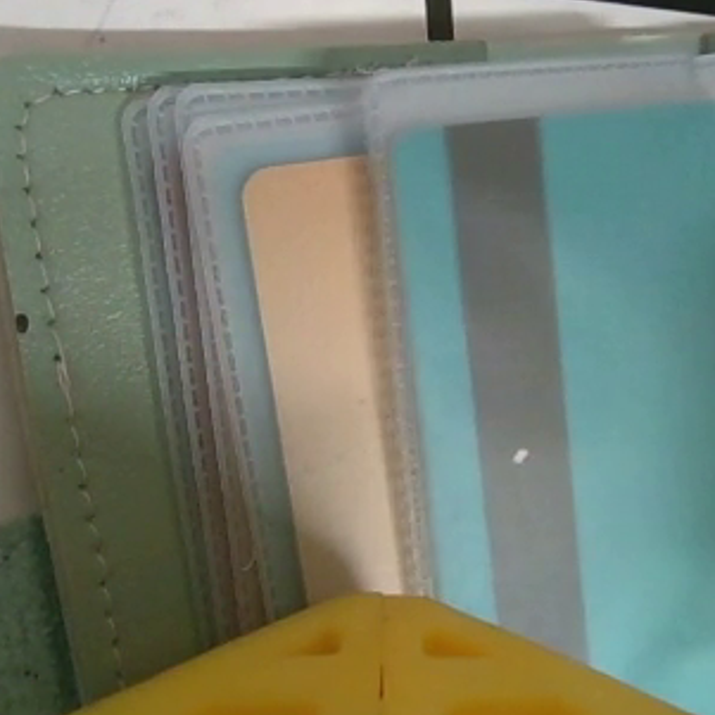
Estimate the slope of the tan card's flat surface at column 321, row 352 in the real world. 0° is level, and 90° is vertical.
0°
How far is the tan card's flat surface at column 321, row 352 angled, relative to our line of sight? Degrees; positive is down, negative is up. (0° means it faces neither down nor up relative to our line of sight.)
3
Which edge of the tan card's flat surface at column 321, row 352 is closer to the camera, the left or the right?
the left edge
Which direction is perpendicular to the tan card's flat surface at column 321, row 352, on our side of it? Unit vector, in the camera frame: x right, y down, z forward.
(0.54, 0.04, -0.84)
